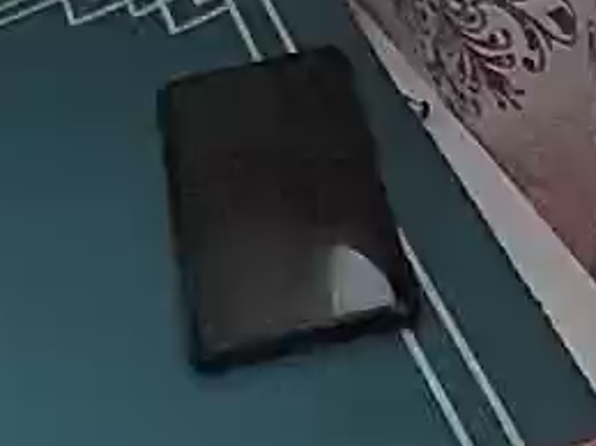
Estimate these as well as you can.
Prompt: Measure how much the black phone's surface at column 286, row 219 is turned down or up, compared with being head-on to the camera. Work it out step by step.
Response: Normal (right, down, forward): (-0.14, -0.74, -0.66)
Result: 49° up

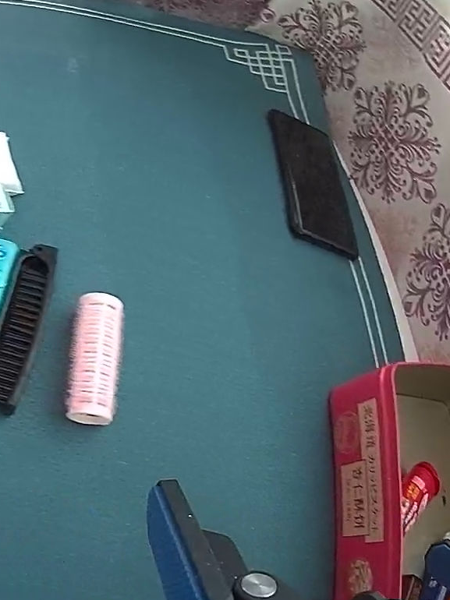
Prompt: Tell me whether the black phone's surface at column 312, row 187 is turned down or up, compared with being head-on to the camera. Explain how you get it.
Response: Normal (right, down, forward): (0.49, -0.43, -0.76)
Result: Up

